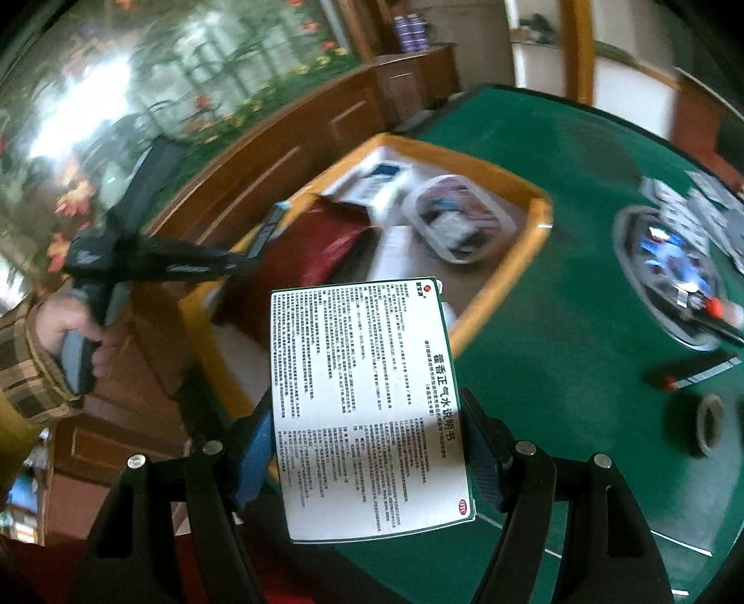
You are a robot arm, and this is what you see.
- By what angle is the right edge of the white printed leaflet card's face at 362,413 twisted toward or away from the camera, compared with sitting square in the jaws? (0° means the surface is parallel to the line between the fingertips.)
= 2° away
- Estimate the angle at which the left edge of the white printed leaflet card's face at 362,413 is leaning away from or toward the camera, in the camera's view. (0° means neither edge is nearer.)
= 1° toward
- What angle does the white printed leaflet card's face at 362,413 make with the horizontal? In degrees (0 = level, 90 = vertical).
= 20°
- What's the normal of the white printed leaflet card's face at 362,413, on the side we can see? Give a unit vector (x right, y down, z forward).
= x=0.04, y=-0.38, z=-0.92
